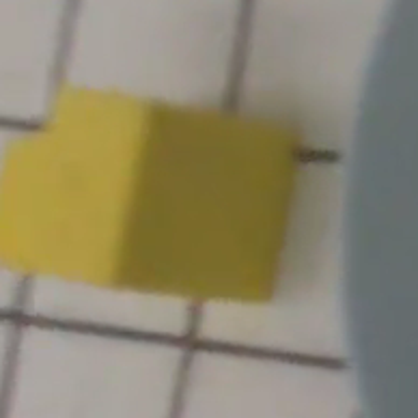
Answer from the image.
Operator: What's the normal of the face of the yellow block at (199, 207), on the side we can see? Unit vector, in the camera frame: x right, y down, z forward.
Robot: [0.59, 0.12, -0.80]
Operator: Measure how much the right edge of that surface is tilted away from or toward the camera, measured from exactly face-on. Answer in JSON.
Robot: {"direction": "away", "degrees": 36}
